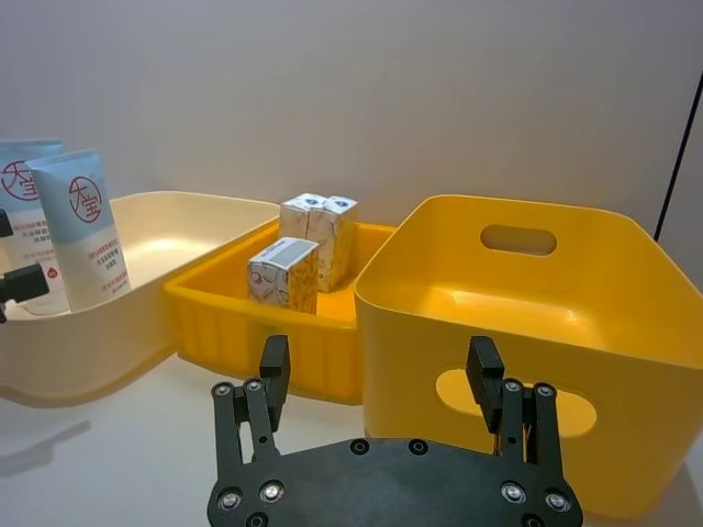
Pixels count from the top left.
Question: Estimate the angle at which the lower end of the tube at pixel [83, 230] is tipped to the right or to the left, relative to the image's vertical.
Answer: right by 15 degrees

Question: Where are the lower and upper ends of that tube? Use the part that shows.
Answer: [103, 304] and [62, 152]

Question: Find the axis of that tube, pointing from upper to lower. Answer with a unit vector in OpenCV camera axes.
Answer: x=0.09, y=0.95, z=0.29

